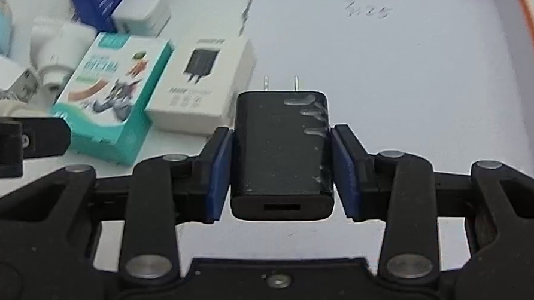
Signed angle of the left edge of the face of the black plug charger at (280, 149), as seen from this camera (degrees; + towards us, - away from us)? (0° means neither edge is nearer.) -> -3
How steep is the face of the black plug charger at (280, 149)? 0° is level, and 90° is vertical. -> 5 deg
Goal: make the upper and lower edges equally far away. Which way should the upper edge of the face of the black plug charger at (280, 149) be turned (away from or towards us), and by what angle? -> turn it 34 deg towards us
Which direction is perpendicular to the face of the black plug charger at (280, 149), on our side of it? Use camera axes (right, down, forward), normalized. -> [-0.07, -0.56, -0.83]
